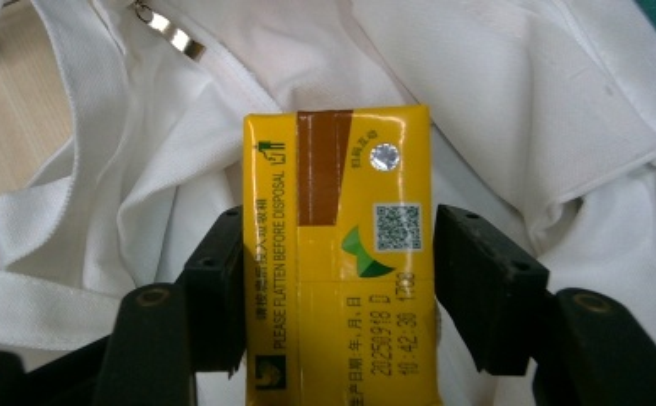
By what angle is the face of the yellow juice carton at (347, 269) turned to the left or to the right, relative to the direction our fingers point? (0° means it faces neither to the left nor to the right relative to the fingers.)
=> To the left by 5°
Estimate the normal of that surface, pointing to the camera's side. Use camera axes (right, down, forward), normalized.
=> x=-0.03, y=-0.06, z=-1.00
